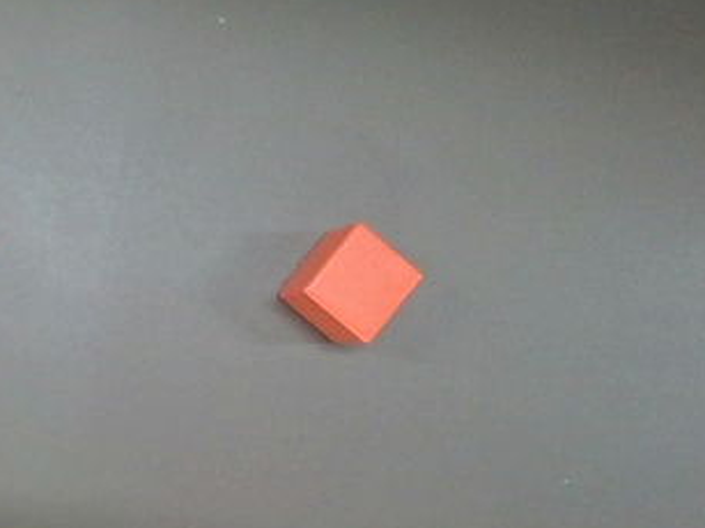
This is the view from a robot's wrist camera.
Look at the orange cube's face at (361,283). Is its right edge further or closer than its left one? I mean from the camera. further
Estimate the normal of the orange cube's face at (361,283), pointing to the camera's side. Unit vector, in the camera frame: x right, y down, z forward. (0.38, -0.04, -0.92)
